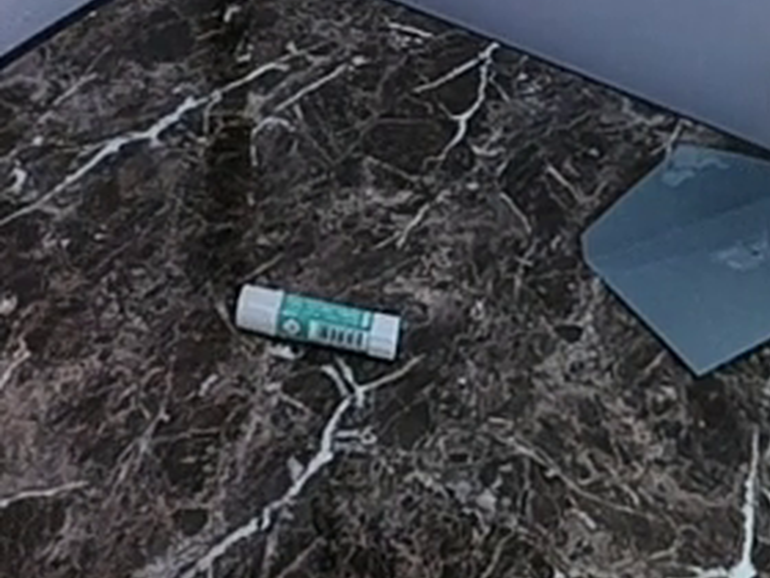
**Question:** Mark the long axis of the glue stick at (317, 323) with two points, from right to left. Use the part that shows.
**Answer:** (398, 339) and (236, 306)

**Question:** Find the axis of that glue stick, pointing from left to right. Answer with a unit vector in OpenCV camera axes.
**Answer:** (0.98, 0.18, -0.07)

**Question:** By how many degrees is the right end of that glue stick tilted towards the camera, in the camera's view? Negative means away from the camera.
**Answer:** 8

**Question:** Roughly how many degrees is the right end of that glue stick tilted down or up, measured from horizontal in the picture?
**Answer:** 12 degrees down.

